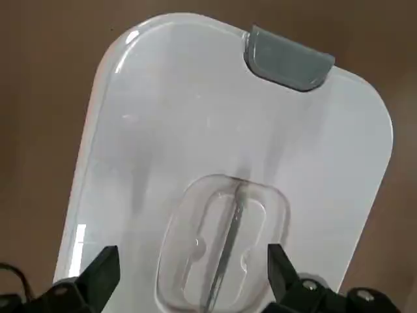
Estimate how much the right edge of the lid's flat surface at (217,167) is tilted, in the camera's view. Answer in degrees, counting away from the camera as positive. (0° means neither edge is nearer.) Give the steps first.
Normal (right, down, forward): (0.15, 0.19, -0.97)
Result: 11
